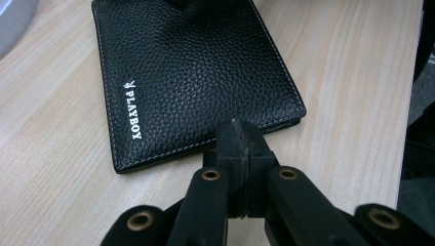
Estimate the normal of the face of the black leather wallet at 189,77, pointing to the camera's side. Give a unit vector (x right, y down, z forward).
[-0.02, -0.39, -0.92]
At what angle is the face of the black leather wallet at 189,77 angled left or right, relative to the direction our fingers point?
Left by 1°.
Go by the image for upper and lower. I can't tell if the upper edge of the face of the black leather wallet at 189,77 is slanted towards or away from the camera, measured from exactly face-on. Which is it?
Away.
